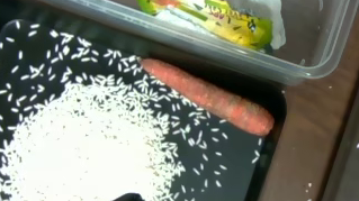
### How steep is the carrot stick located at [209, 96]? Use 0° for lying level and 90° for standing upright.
8 degrees.

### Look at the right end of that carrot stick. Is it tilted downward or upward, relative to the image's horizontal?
Downward.

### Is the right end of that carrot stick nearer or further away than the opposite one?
Nearer.

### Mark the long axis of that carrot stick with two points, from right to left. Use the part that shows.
[271, 129] and [142, 60]

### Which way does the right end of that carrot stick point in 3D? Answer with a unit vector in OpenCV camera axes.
[0.81, 0.47, -0.36]

